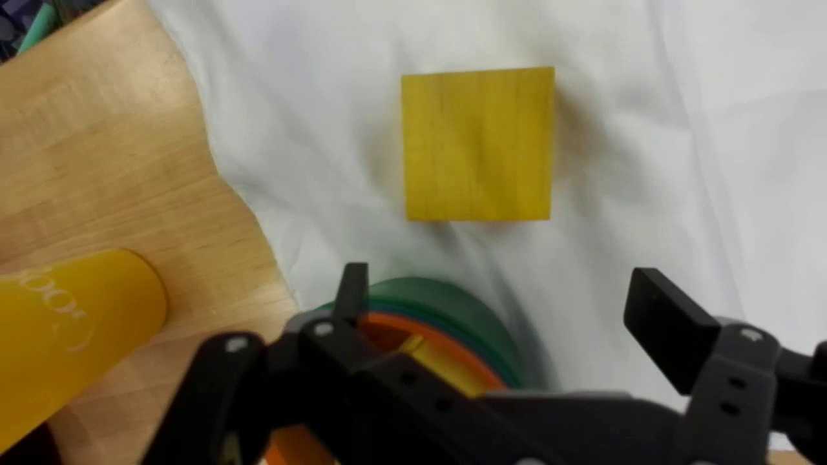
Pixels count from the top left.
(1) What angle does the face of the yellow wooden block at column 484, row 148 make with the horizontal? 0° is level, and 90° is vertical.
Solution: 2°.
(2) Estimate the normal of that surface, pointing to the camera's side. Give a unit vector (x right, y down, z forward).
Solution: [-0.24, 0.26, -0.94]
